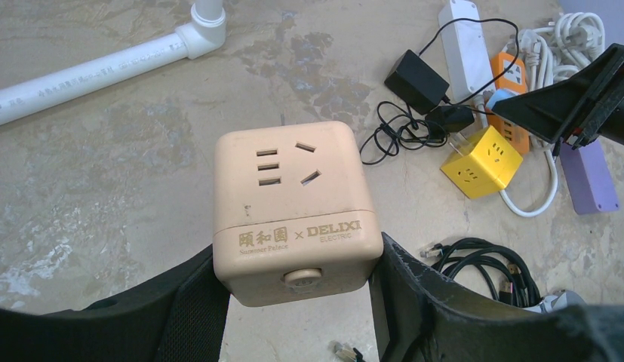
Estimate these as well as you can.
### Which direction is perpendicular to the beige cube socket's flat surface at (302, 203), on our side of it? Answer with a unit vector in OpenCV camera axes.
x=0.01, y=-0.50, z=-0.87

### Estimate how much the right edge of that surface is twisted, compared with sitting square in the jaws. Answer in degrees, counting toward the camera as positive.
-2

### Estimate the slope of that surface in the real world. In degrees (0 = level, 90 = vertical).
20 degrees

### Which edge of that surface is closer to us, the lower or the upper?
lower

